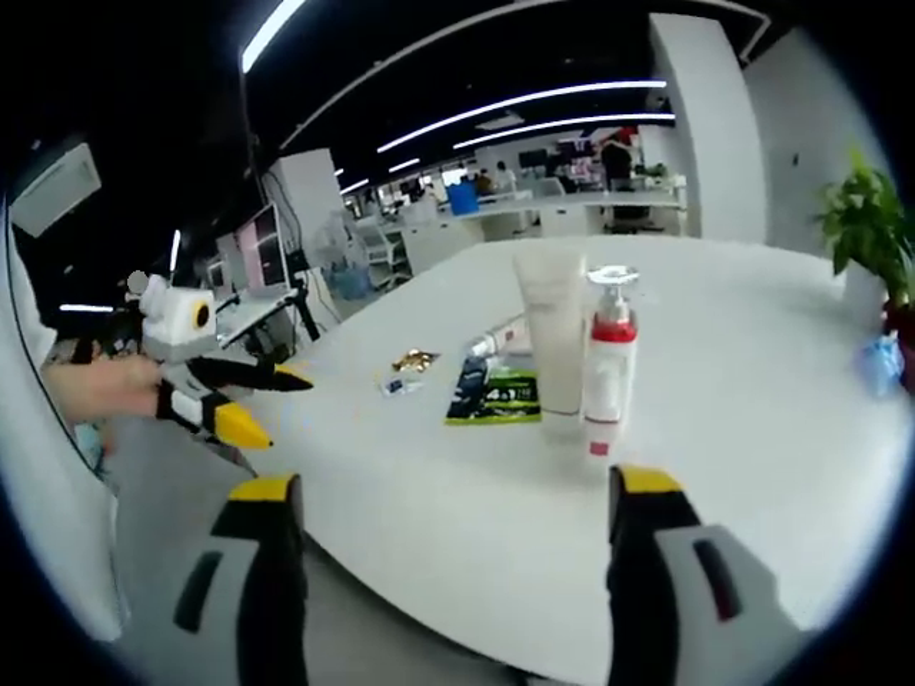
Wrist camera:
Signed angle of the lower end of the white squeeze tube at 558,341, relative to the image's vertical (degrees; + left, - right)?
-3
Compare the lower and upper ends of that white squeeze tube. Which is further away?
lower
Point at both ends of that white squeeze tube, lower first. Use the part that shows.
559,437 and 549,245
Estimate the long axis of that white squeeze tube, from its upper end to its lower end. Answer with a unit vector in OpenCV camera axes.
[0.20, 0.88, 0.43]
